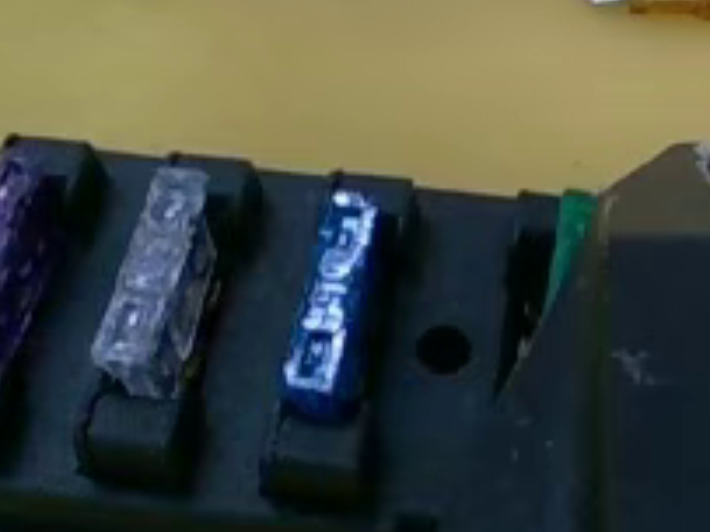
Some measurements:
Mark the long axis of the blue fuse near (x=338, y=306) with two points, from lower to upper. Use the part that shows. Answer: (x=313, y=420) and (x=363, y=195)
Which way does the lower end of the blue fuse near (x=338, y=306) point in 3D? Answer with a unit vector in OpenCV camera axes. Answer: (-0.17, 0.85, -0.50)
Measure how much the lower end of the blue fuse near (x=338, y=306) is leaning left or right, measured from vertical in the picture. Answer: 12° left
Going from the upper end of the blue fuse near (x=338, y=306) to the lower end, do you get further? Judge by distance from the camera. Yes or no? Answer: No
